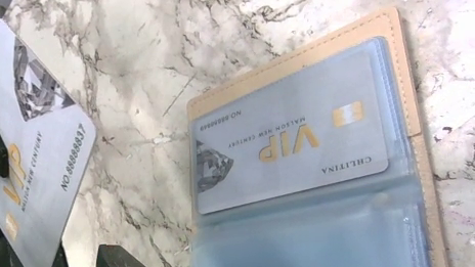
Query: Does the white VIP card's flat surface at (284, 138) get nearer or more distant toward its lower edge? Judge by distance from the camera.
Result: nearer
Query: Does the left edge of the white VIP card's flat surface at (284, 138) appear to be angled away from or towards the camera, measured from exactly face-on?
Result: away
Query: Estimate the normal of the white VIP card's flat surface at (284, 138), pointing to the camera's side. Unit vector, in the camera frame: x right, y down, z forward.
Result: [-0.56, -0.38, -0.74]
